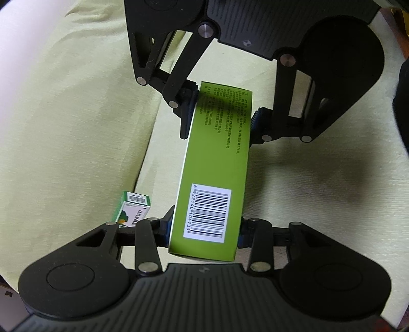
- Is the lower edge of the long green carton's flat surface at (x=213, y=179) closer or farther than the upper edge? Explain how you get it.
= Normal (right, down, forward): x=0.00, y=-0.25, z=-0.97
Result: Closer
